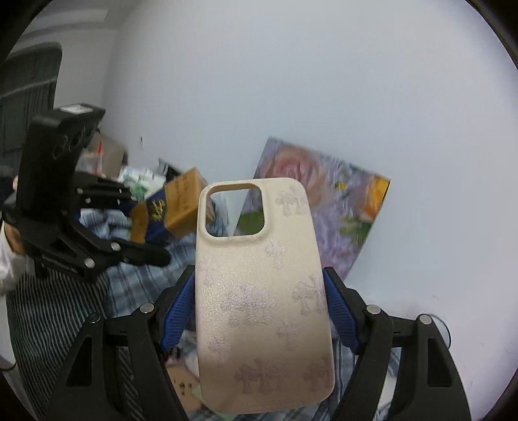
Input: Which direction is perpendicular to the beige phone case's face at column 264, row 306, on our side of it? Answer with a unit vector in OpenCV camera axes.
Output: x=0.00, y=-0.51, z=-0.86
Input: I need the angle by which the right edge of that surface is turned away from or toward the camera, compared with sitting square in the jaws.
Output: 0 deg.
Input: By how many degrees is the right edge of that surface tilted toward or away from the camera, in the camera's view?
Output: 2 deg away from the camera.
